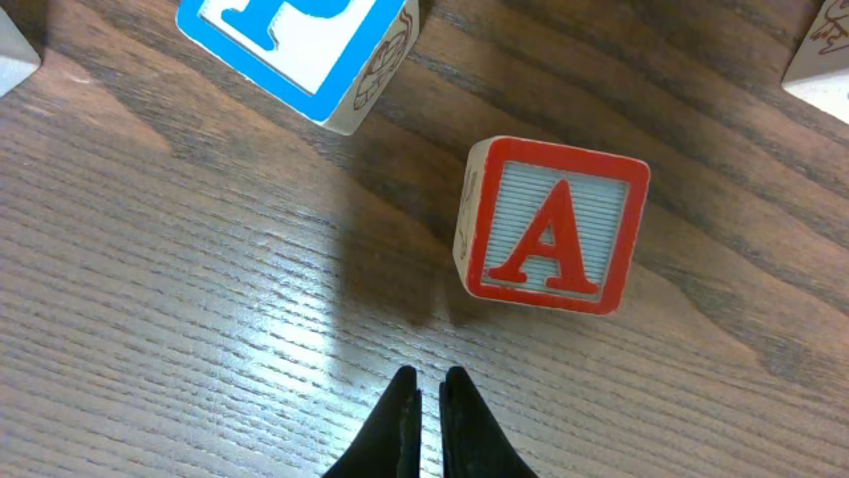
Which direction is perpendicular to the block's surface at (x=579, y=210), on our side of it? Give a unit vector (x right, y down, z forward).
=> (0.00, 0.17, -0.99)
